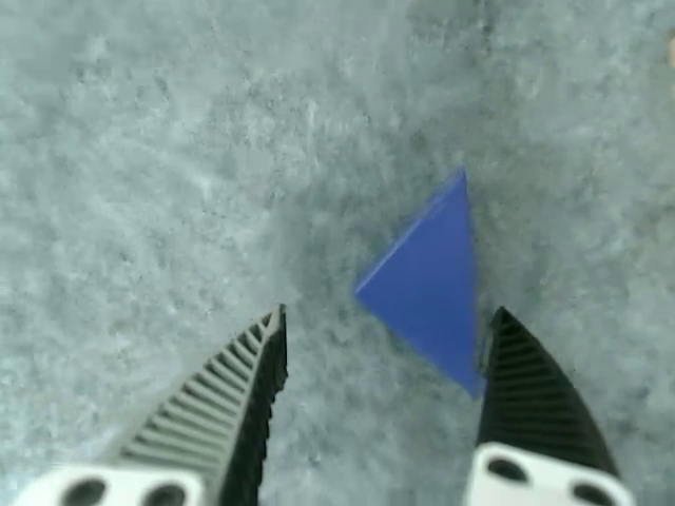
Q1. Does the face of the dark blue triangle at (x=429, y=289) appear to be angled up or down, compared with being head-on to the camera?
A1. down

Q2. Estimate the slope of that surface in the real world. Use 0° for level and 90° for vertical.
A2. 1 degree

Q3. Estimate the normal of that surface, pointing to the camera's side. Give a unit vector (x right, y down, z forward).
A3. [-0.01, 0.10, -1.00]

